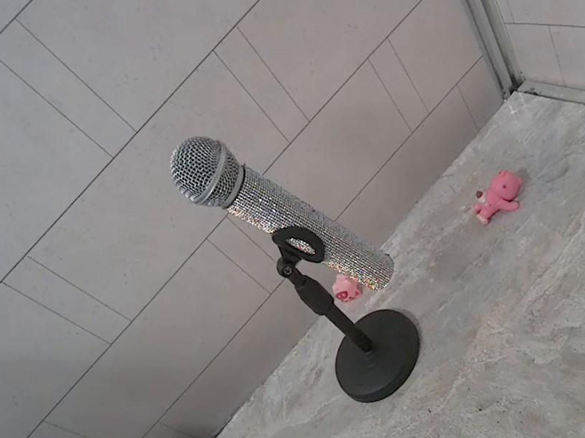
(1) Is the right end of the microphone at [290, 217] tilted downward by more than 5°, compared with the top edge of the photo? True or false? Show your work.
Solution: Ends: right [391, 275]; left [174, 151]
Result: true
